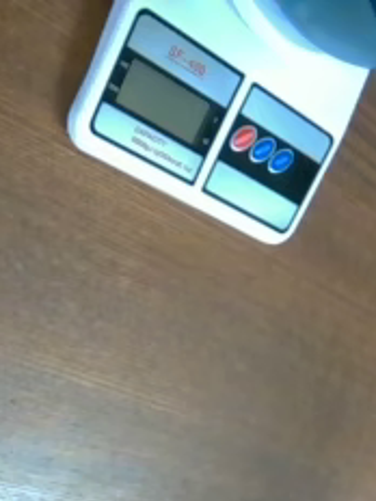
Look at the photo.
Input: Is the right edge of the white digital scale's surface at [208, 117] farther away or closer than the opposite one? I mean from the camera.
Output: farther away
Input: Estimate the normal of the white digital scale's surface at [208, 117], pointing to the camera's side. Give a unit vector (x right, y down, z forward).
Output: [0.60, 0.25, -0.76]
